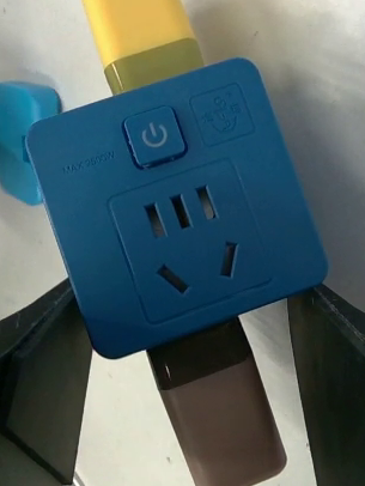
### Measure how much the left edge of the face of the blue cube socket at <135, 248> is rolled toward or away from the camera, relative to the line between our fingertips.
3 deg toward

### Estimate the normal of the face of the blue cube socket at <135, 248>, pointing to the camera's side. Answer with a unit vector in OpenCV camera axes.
(0.02, -0.05, -1.00)

